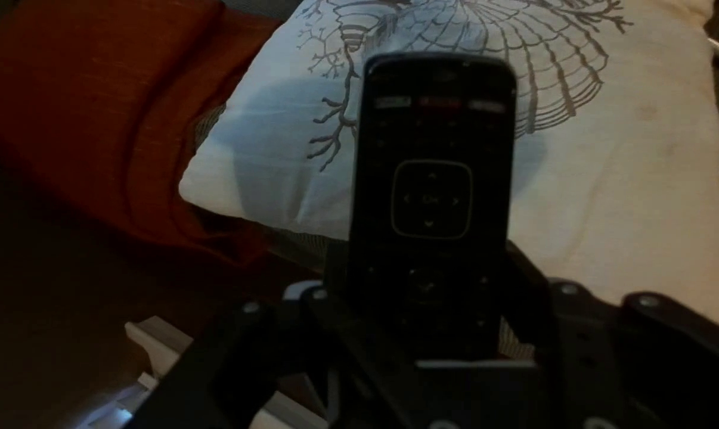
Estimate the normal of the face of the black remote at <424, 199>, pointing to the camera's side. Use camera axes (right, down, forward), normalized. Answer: (0.02, 0.02, -1.00)
